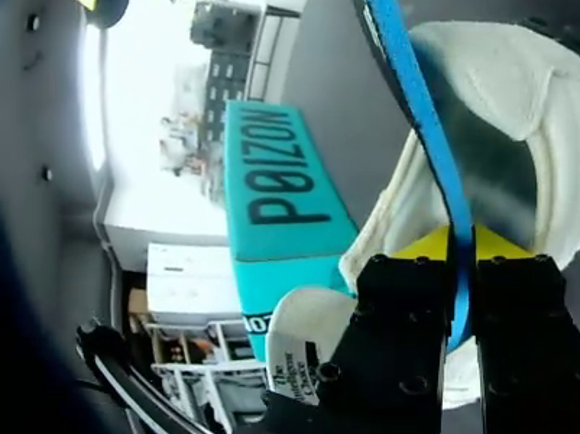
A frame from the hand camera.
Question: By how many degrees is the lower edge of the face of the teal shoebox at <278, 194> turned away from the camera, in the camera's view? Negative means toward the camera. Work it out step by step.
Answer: Normal (right, down, forward): (0.09, -0.73, -0.68)
Result: -51

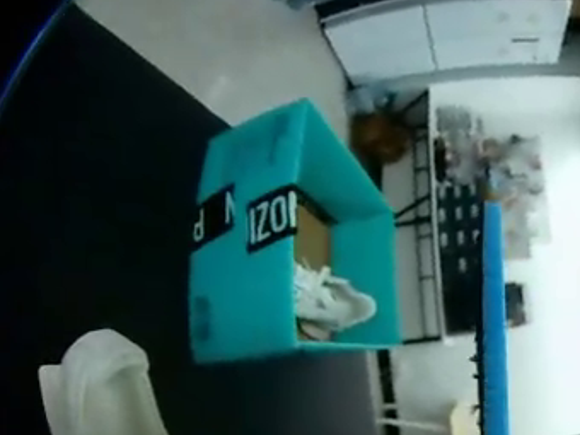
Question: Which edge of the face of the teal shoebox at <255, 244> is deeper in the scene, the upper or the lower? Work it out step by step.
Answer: Normal (right, down, forward): (-0.54, -0.32, -0.78)
Result: upper

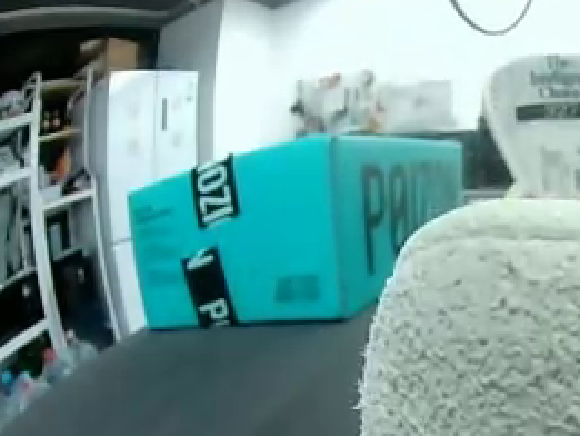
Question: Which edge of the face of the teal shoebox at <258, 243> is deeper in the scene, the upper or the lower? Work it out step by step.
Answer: Normal (right, down, forward): (-0.54, 0.15, -0.83)
Result: lower

